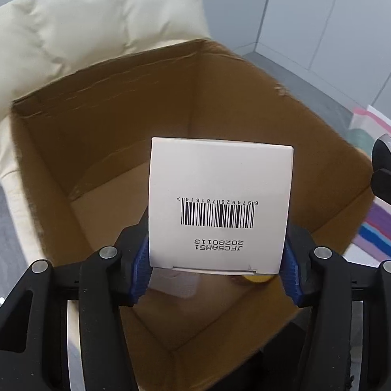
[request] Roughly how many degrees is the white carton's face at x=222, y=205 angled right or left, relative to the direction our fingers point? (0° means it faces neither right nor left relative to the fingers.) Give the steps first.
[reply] Normal (right, down, forward): (-0.11, 0.15, -0.98)
Fingers: (0.06, -0.46, 0.89)
Result: 3° left
